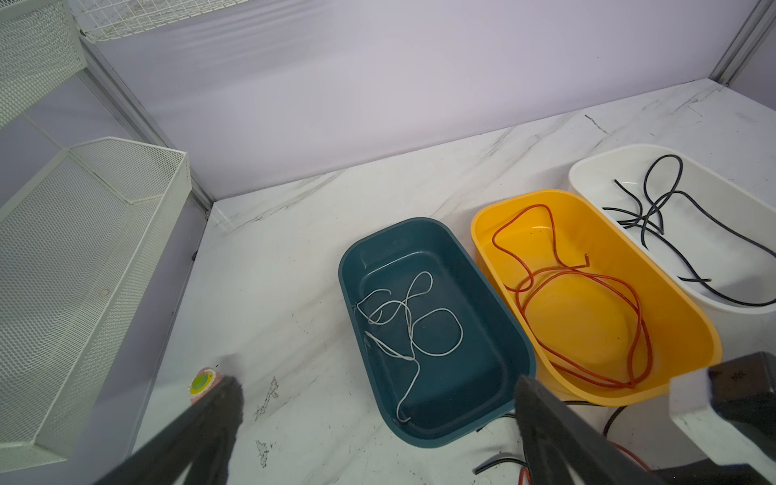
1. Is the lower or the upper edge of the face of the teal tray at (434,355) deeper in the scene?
upper
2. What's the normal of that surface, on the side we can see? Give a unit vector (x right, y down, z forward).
x=-0.14, y=-0.61, z=-0.78
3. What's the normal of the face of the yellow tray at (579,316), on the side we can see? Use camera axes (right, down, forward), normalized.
x=-0.15, y=-0.61, z=-0.78
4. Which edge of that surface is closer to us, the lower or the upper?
lower
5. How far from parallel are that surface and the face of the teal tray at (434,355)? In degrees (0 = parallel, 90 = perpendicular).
0°
